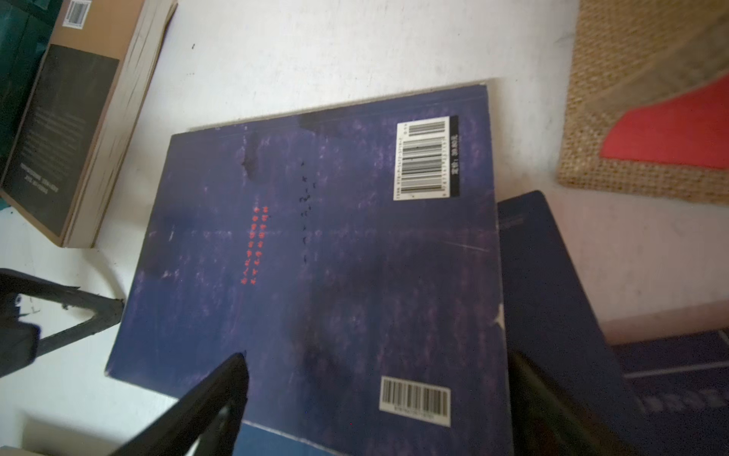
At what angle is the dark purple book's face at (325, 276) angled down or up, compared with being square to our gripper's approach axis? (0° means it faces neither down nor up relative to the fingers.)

up by 40 deg

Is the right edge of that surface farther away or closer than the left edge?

closer

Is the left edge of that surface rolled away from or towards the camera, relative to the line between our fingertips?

away

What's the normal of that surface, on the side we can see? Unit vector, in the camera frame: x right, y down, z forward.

(-0.34, -0.21, -0.92)

